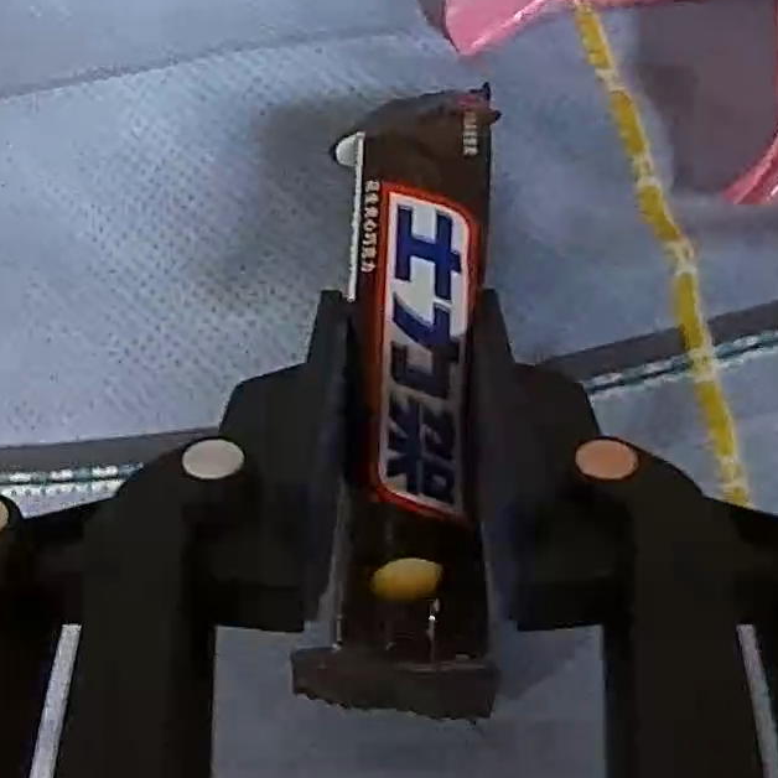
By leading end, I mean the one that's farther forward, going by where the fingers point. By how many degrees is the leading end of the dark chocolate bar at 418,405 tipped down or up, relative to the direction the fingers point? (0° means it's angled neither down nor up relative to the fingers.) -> Up by 44°
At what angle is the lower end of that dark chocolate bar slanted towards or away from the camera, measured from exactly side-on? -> Towards the camera by 13°
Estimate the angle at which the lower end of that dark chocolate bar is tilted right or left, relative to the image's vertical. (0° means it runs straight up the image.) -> Left by 3°
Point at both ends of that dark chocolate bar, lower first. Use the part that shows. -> 401,716 and 431,88
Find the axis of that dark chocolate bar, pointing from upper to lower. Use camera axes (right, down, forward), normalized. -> [-0.06, 0.98, -0.20]
